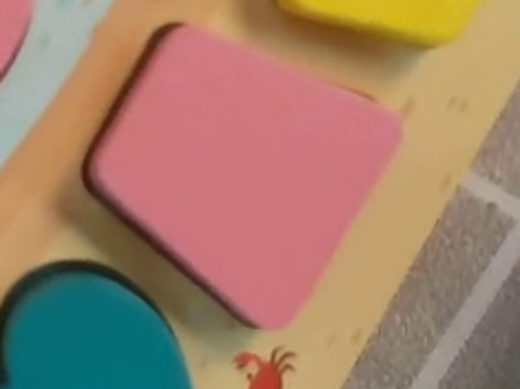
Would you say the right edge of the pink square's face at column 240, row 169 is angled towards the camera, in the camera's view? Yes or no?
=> no
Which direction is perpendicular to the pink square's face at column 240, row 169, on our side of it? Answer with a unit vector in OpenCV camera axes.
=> (0.21, 0.02, -0.98)
